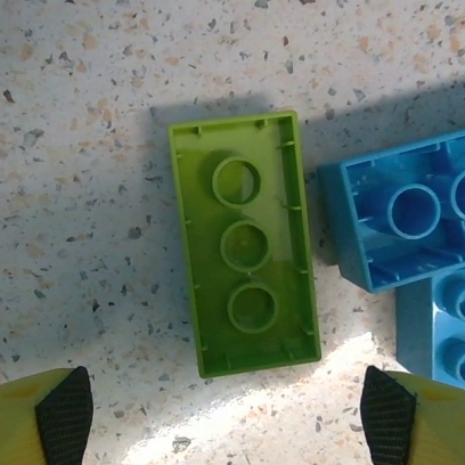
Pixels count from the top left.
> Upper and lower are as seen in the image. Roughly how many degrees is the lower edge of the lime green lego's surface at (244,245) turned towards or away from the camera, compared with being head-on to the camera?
7 deg away.
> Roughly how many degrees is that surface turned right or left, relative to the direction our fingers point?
7 deg right.
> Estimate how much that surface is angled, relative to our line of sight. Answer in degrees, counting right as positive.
8
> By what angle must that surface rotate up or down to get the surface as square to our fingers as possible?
Turn it 22 deg down.
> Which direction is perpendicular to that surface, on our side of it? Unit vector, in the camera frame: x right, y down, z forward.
[0.12, 0.10, -0.99]
